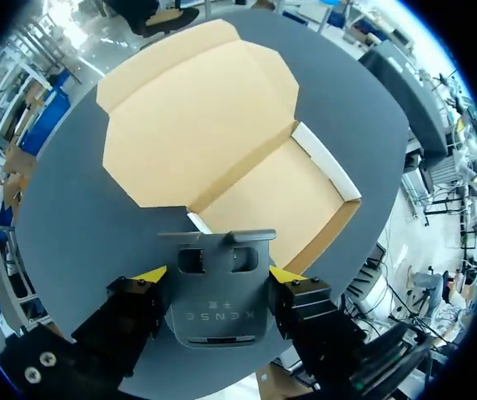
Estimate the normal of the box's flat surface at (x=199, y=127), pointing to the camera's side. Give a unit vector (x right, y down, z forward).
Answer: x=0.44, y=0.28, z=-0.85
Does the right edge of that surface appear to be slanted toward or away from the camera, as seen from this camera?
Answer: away from the camera
